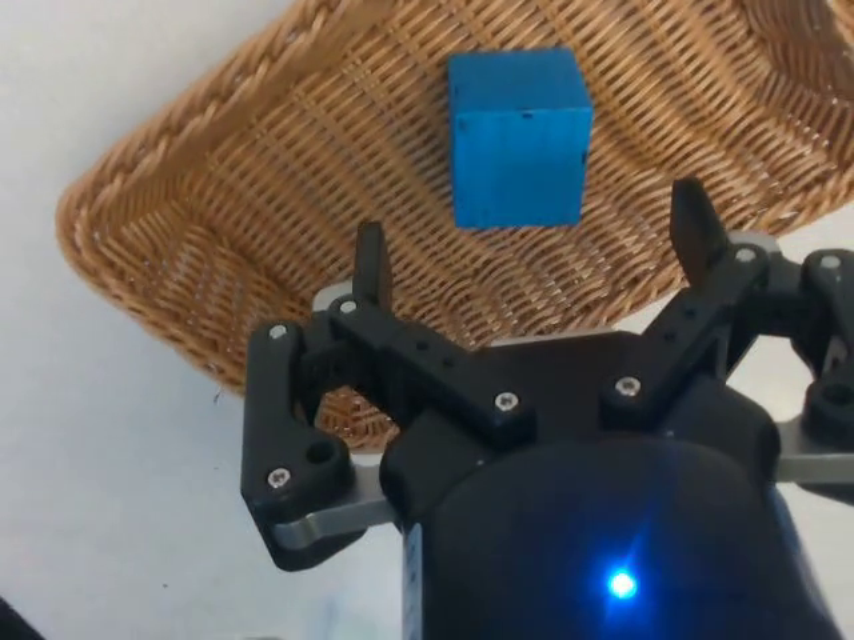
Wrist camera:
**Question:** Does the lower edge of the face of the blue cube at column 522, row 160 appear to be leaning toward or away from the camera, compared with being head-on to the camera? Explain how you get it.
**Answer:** Normal (right, down, forward): [0.00, 0.73, -0.68]
Result: Away from the camera.

